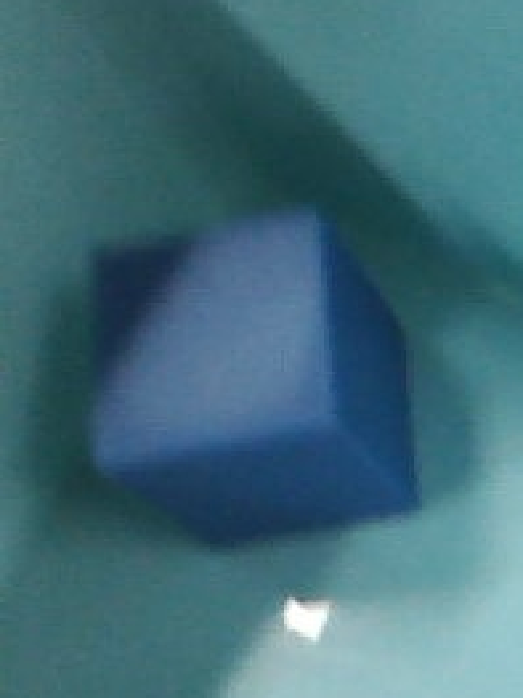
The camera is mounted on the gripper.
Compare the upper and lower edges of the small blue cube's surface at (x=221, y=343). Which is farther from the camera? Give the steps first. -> Normal (right, down, forward): [-0.39, -0.45, -0.80]
Result: Upper
